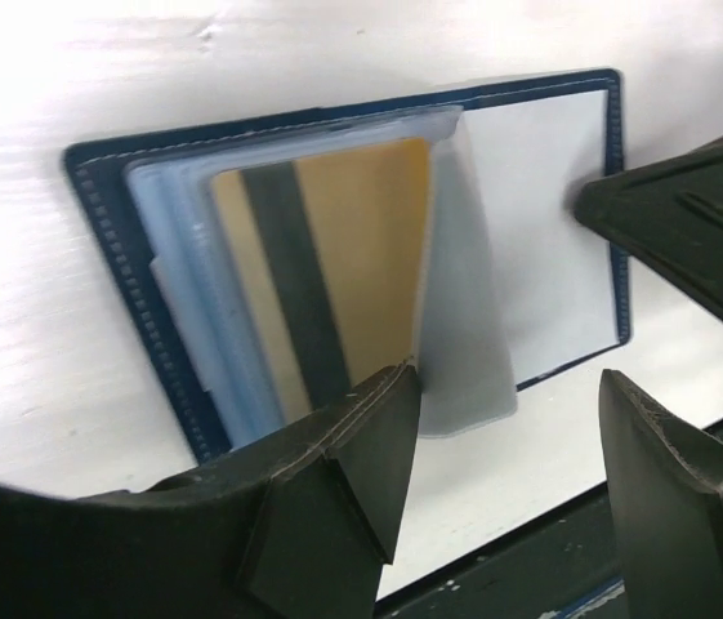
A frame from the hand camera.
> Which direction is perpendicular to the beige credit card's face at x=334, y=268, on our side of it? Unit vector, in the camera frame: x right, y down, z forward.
[0.18, 0.36, -0.92]
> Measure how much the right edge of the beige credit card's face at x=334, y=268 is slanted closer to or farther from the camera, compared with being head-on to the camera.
Farther from the camera by 8 degrees
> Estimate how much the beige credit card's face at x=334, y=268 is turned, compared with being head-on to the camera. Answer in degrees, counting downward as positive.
17
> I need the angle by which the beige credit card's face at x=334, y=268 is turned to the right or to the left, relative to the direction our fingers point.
To the right by 29 degrees
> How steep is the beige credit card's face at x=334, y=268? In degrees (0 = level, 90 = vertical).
7 degrees
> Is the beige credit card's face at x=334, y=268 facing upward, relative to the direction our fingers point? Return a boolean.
True
